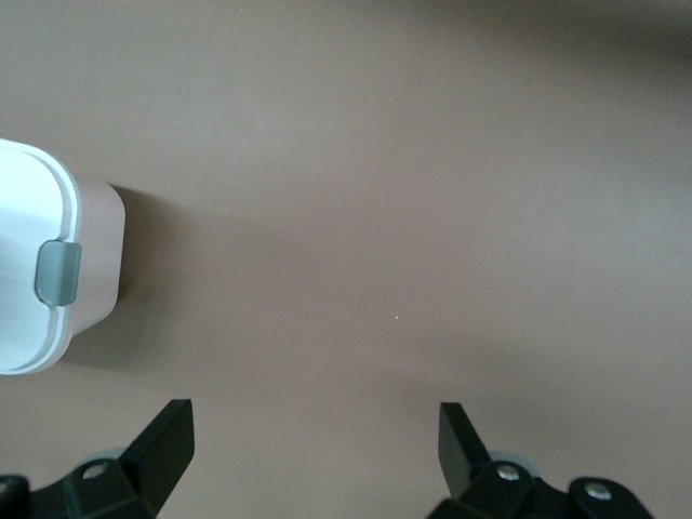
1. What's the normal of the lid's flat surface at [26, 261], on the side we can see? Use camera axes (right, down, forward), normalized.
x=-0.02, y=0.12, z=-0.99
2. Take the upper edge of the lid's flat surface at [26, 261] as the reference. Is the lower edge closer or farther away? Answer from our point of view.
Farther away.
